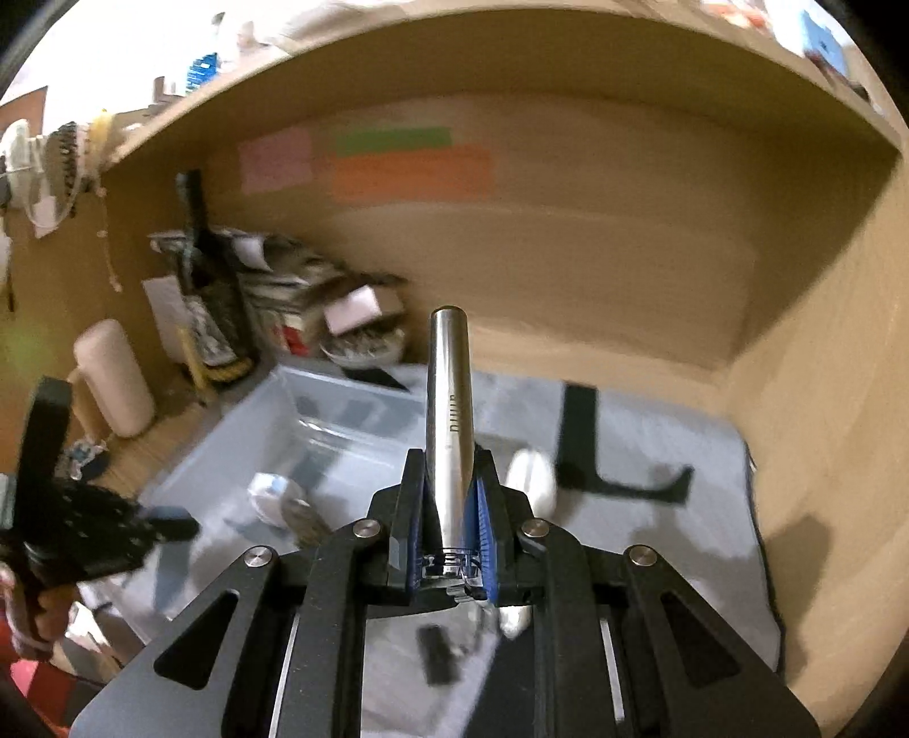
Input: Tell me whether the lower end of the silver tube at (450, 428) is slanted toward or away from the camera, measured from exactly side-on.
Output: Toward
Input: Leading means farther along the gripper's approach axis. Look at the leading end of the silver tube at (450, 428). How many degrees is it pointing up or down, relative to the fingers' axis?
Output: 37 degrees up
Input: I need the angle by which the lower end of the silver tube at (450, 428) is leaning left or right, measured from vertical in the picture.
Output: 0 degrees
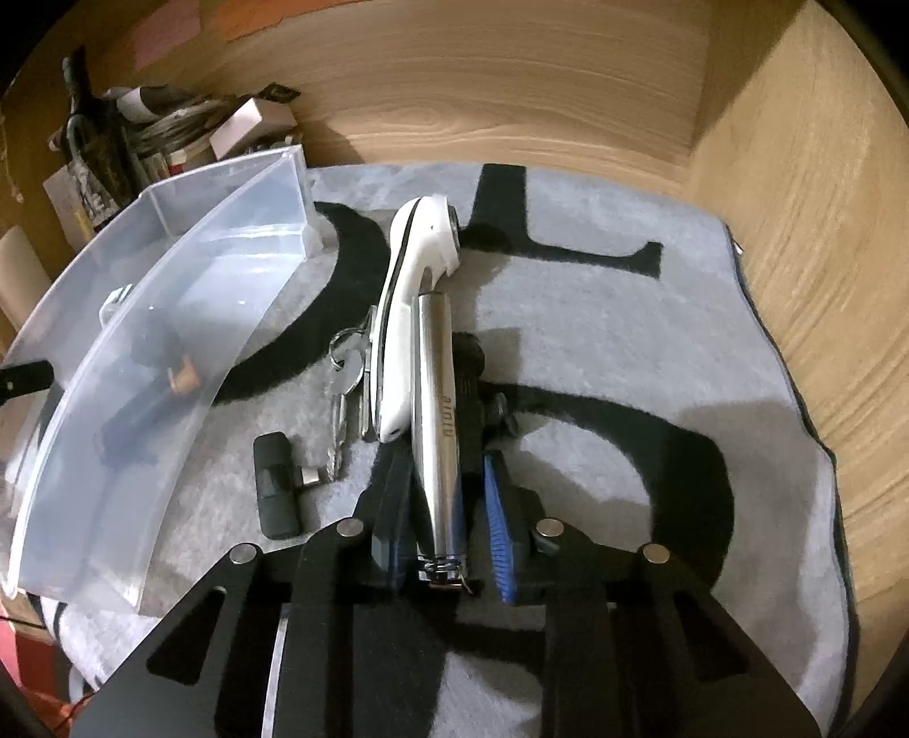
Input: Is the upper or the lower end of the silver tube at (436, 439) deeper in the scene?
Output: Upper
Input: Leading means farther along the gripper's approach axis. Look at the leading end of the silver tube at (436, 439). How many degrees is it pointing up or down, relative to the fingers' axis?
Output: 45 degrees up
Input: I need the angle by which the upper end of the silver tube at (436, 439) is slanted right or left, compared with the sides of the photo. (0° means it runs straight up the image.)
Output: 3 degrees left
